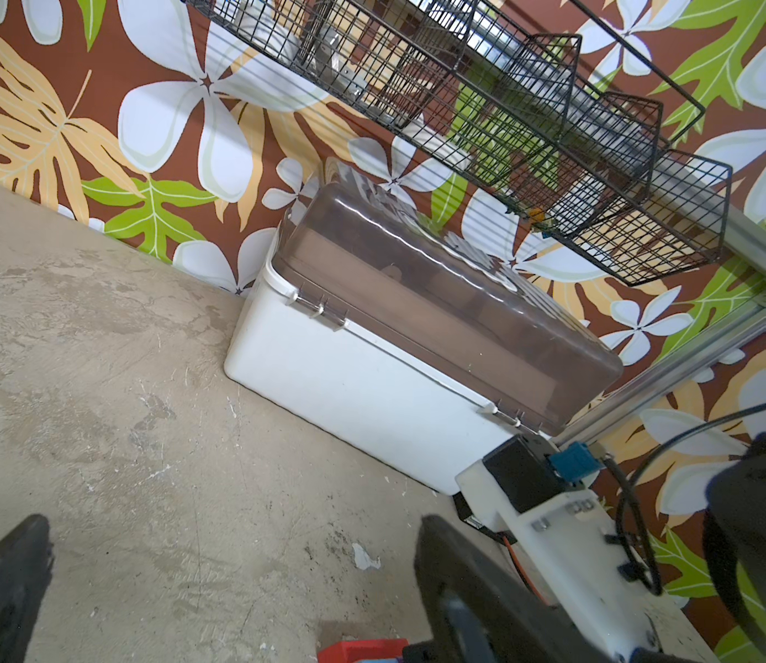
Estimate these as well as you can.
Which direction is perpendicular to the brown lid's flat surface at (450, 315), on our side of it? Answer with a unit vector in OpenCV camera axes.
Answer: [0.16, 0.45, -0.88]
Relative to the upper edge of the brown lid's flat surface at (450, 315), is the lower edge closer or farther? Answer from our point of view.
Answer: farther
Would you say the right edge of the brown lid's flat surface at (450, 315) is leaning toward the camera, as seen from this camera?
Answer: no
